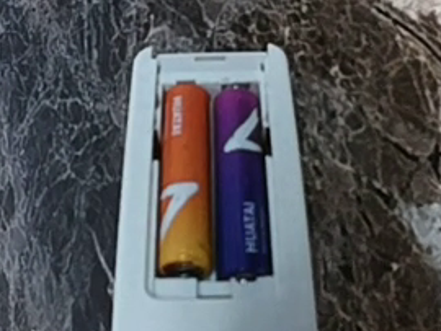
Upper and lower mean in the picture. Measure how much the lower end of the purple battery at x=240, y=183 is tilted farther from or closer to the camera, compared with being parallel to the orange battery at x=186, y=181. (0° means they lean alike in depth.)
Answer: 0 degrees.
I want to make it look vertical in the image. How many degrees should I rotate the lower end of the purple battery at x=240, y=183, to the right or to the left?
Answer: Turn it left by 2 degrees.
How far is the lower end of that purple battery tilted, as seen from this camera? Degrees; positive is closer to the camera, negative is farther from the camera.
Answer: 32
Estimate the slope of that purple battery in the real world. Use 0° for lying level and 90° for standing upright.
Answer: 26 degrees.
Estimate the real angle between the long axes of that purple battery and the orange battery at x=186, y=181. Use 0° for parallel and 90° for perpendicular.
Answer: 2 degrees.
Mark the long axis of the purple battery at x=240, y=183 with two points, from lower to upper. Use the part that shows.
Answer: x=244, y=279 and x=237, y=87
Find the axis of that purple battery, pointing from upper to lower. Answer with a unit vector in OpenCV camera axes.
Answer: (0.01, 0.84, -0.55)
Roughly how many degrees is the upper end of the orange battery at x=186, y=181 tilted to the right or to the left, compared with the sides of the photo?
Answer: Left by 1 degree.
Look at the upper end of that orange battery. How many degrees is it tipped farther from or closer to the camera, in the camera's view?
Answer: Farther by 33 degrees.
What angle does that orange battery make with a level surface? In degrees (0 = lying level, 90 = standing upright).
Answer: 25 degrees.
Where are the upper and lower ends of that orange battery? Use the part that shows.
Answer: x=185, y=85 and x=187, y=277
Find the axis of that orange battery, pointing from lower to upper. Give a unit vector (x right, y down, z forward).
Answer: (-0.05, -0.83, 0.55)
